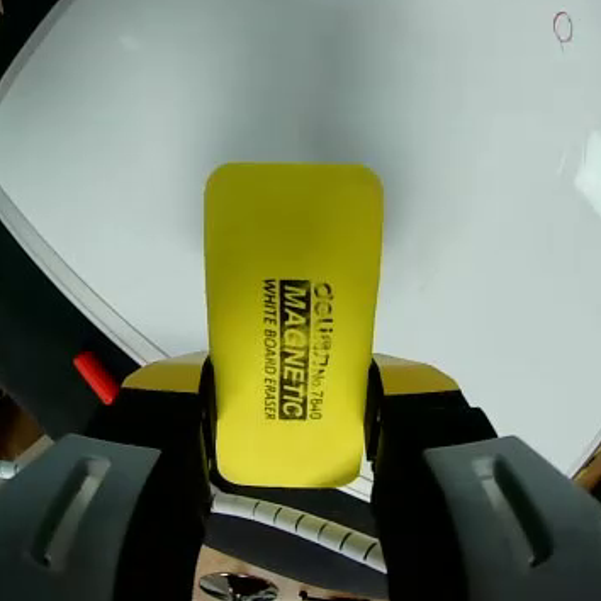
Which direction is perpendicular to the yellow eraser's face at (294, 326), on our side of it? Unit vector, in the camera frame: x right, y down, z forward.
(0.02, 0.23, -0.97)
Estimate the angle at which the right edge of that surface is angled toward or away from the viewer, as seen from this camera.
0°
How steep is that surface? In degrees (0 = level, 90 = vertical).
1°
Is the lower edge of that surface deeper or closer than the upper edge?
deeper
